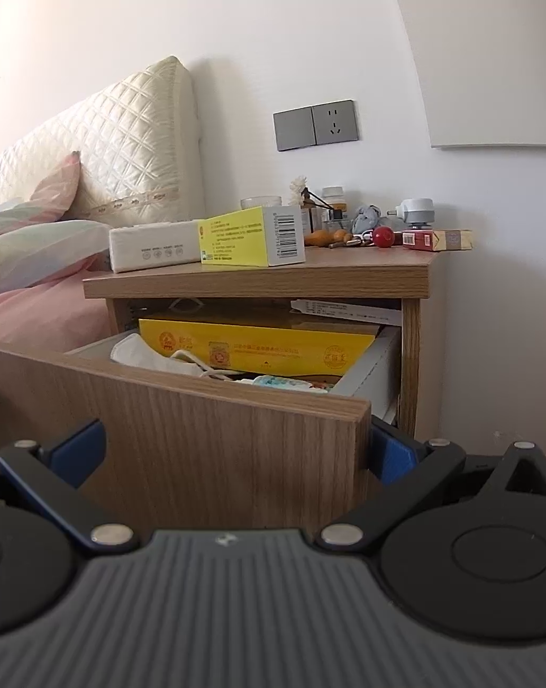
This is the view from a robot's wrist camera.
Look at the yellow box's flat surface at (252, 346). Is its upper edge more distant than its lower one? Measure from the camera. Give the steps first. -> Normal (right, down, forward): [-0.37, 0.23, -0.90]
Result: No
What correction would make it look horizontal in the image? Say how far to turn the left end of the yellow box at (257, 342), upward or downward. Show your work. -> Ends: left (138, 329); right (376, 353)
Result: Turn it down by 6°
